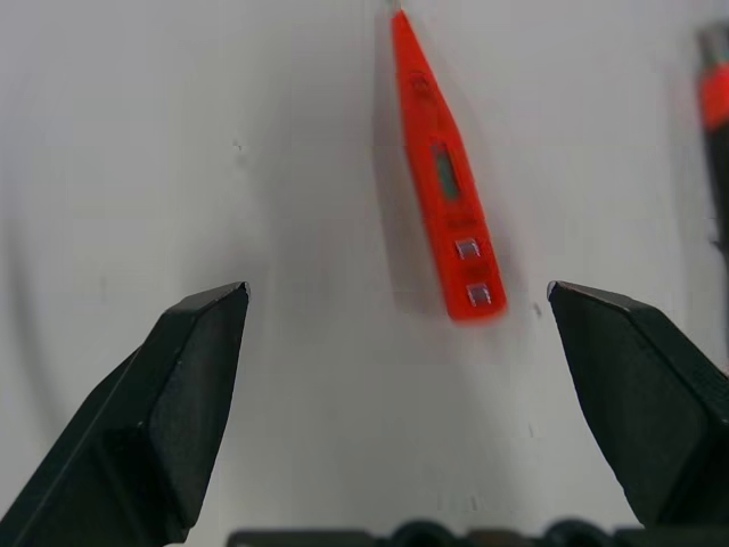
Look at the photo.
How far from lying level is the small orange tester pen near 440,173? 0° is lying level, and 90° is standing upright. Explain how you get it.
Ends: lower 479,320; upper 397,9
Axis, upper to lower (right, down, forward): [0.21, 0.96, -0.18]
Up: [0.06, -0.15, -0.99]
Result: 3 deg
